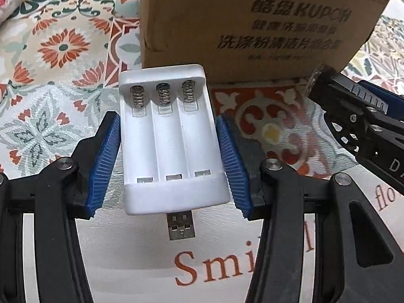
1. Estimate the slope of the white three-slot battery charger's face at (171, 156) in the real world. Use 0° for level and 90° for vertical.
8°
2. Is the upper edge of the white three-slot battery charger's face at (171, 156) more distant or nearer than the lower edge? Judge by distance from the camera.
More distant
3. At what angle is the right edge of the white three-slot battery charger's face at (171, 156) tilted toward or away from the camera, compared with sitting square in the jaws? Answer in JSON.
{"direction": "toward", "degrees": 1}
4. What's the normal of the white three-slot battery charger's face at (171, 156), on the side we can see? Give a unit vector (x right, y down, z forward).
x=0.12, y=-0.30, z=-0.95
